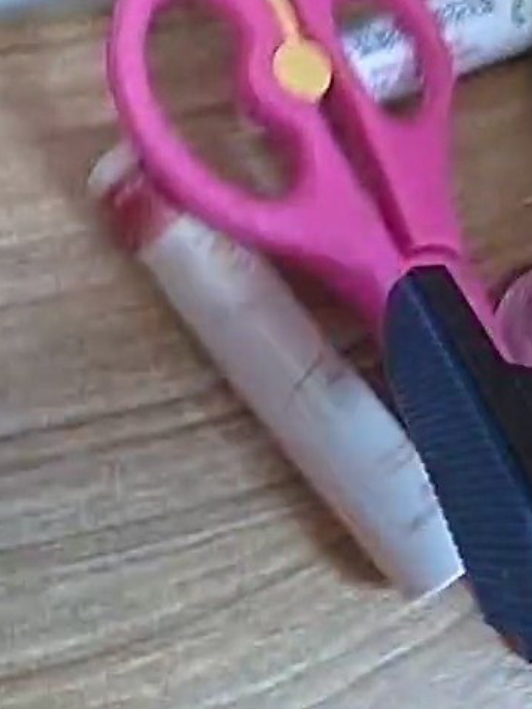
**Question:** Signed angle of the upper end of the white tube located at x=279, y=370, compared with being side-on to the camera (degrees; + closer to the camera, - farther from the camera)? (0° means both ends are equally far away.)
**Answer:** -2

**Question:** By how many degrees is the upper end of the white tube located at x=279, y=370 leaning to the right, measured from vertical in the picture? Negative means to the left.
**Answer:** -40

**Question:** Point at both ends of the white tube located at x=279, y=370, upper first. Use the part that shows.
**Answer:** x=105, y=156 and x=456, y=578

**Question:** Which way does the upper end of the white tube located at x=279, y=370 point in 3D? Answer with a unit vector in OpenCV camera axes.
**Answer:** [-0.63, -0.77, 0.06]

